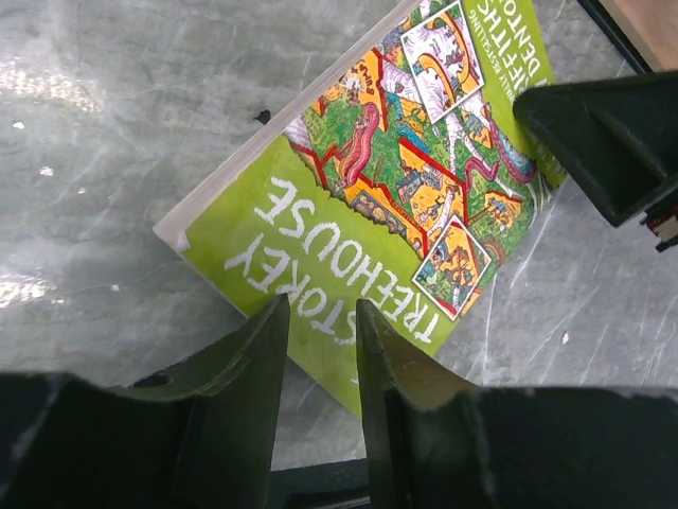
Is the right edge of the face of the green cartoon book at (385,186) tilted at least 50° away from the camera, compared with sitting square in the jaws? no
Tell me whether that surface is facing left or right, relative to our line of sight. right
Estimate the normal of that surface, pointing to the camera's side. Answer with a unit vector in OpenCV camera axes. [0.53, 0.17, -0.83]
